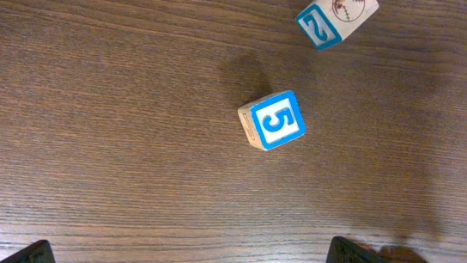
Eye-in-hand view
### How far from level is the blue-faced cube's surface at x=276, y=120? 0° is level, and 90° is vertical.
0 degrees

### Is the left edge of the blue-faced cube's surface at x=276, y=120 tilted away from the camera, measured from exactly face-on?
No

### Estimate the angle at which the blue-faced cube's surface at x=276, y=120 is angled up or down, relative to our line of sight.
Down by 1 degree

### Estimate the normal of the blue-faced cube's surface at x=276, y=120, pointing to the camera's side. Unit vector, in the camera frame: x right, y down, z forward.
(0.23, 0.06, -0.97)

